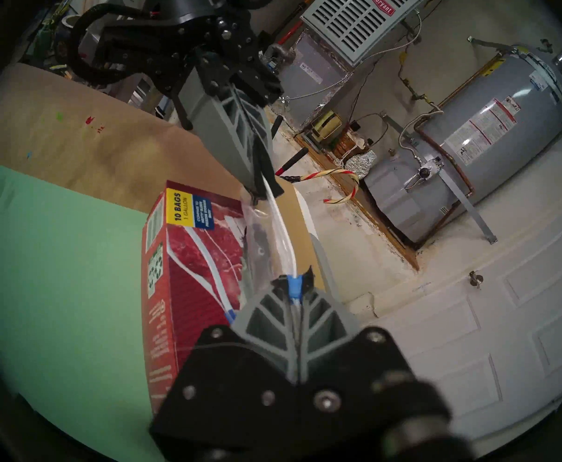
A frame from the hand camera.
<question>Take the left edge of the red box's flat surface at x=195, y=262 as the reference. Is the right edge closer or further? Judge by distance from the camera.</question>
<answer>Further</answer>
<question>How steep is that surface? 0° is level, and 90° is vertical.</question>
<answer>7°</answer>
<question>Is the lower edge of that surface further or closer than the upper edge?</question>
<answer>Closer</answer>
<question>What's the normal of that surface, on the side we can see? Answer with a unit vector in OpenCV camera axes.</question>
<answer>(0.57, -0.50, -0.65)</answer>
